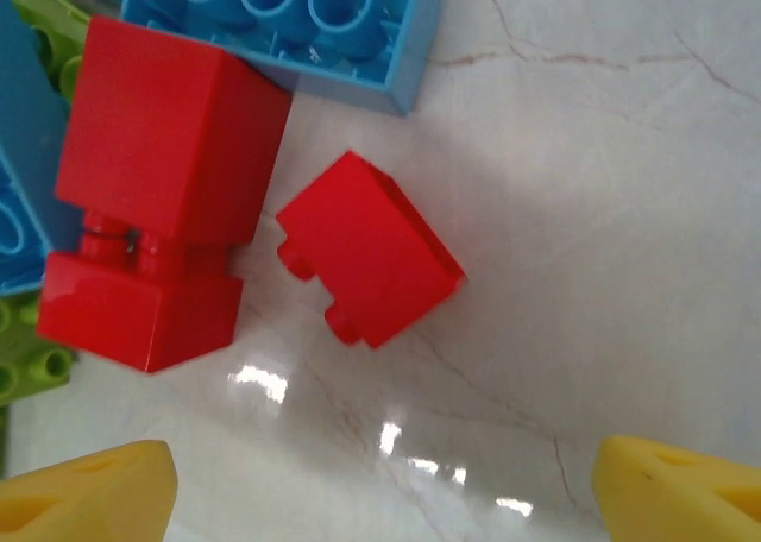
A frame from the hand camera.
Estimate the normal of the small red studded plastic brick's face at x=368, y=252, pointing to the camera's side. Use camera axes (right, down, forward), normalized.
[-0.28, 0.06, -0.96]
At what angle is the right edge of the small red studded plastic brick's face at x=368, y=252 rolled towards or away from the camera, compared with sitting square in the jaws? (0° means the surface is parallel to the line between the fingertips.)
towards by 16°
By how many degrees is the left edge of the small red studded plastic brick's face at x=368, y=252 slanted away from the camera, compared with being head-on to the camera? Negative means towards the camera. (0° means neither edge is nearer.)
18
